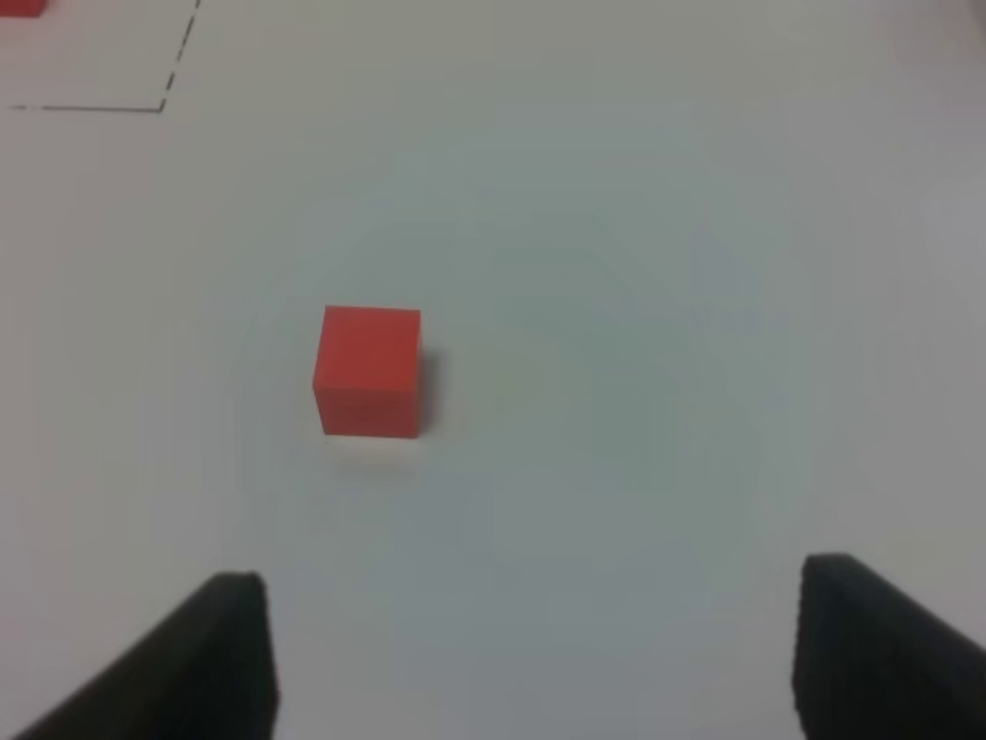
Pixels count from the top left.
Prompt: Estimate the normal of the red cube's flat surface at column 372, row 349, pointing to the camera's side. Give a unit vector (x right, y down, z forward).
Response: [0.04, -0.57, -0.82]

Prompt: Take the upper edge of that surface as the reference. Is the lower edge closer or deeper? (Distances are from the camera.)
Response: closer

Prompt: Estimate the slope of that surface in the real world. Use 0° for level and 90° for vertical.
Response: 2°

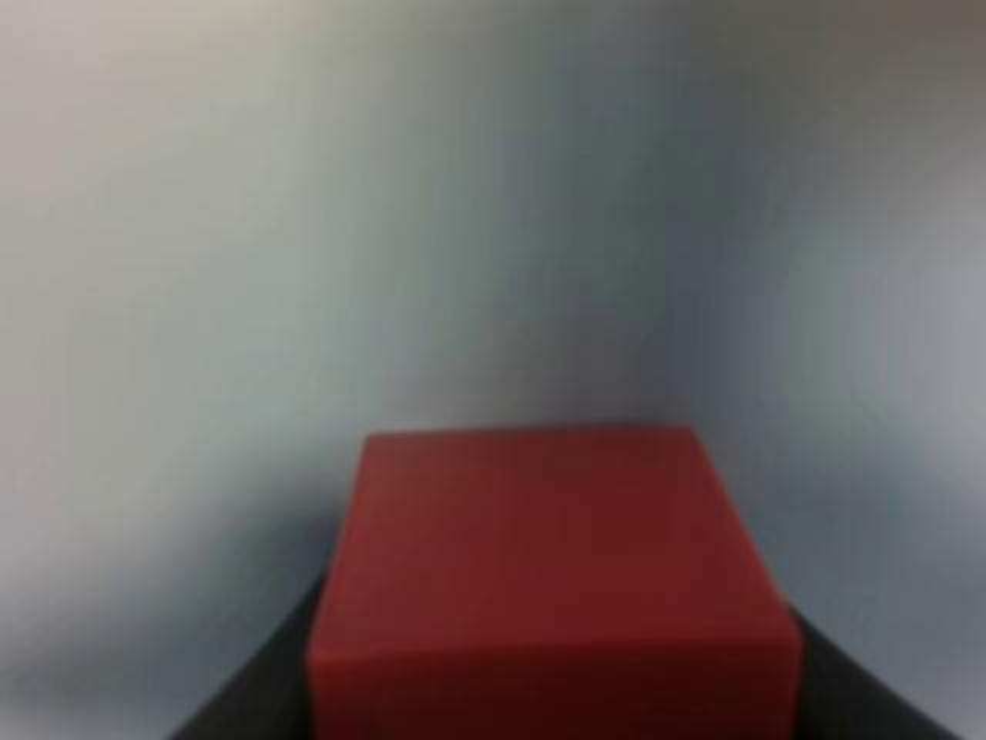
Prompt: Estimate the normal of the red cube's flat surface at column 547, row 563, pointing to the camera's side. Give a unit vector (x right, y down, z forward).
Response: [0.00, -0.85, -0.52]

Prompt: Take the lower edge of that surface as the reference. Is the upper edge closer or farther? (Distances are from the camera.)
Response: farther

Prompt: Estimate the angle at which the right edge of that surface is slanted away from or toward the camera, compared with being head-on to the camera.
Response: 3° away from the camera

